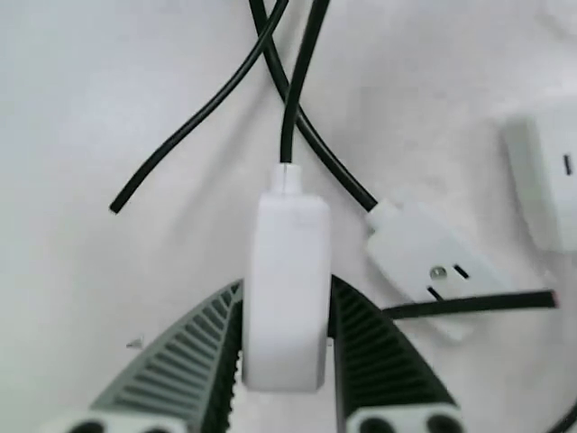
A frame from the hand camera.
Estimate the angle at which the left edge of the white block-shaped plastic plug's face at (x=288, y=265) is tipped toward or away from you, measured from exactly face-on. Toward by 1°
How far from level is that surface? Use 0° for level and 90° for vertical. 24°
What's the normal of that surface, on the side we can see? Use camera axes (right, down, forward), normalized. [0.03, -0.09, -1.00]
